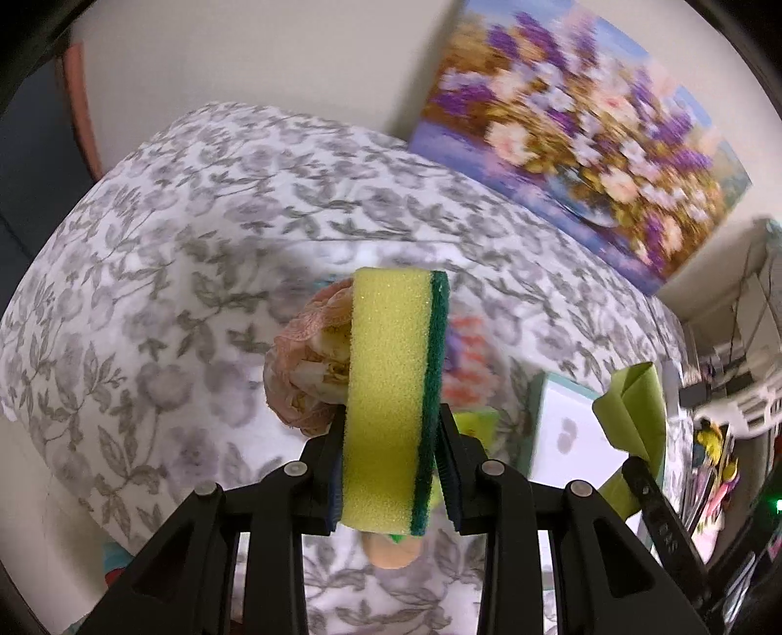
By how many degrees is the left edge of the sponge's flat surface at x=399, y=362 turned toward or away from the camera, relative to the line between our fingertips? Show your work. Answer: Normal (right, down, forward): x=-0.10, y=-0.12, z=-0.99
Line between the fingertips: x=1.00, y=0.01, z=0.02
Result: 7° away from the camera
